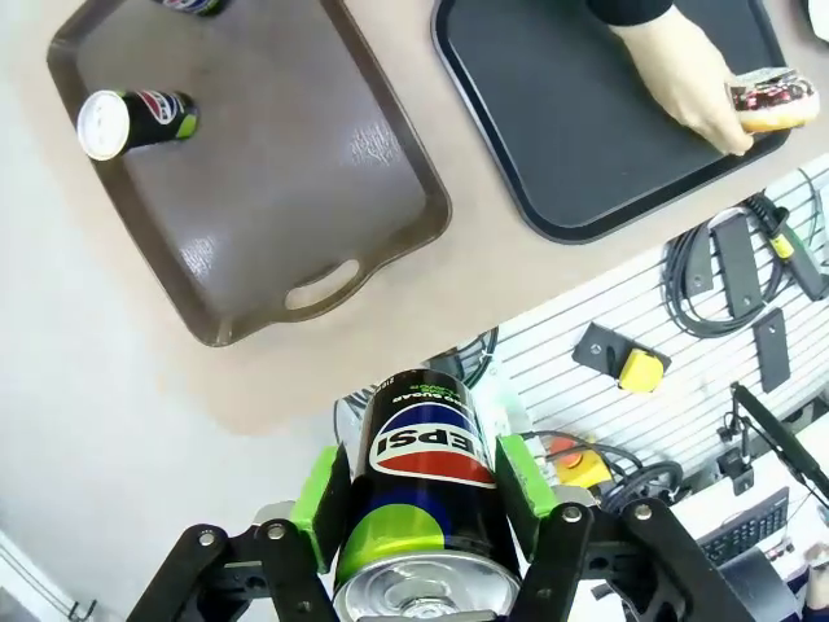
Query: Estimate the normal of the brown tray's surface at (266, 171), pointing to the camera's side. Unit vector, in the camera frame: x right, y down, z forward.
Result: x=-0.02, y=0.39, z=-0.92
